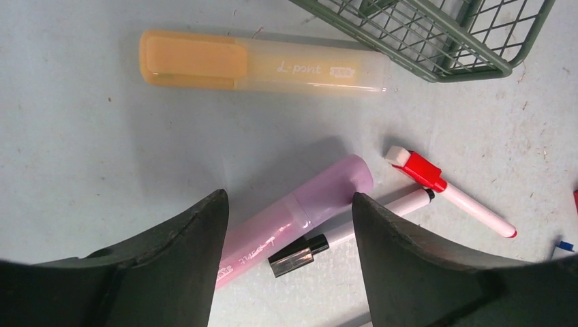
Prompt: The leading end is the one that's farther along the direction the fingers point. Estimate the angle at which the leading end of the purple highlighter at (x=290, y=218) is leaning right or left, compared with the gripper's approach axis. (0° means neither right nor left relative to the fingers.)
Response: right by 59°

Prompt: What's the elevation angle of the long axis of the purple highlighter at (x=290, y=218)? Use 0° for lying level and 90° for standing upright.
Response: 1°

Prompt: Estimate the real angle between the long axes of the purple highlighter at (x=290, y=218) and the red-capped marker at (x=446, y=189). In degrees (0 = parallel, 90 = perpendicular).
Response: 64°

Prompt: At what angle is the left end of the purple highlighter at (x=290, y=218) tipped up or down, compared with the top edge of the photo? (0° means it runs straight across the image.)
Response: down by 35°

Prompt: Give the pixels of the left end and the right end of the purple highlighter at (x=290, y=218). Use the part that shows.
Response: (x=208, y=276) and (x=366, y=164)

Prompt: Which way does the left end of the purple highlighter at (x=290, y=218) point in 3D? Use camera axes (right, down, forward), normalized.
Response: (-0.82, 0.56, -0.10)

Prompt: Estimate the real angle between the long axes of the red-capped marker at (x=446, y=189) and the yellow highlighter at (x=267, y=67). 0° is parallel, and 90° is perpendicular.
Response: 29°

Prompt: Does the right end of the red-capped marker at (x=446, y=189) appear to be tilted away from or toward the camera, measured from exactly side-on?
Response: away from the camera

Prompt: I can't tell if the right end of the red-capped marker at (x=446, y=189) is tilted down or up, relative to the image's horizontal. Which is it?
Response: down

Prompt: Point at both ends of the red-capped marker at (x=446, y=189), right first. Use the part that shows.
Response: (x=515, y=236) and (x=389, y=149)

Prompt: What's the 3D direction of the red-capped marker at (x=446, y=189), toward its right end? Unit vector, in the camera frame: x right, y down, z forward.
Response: (0.82, 0.47, 0.33)

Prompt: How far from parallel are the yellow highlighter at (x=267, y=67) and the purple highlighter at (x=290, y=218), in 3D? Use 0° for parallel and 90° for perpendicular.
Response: 35°

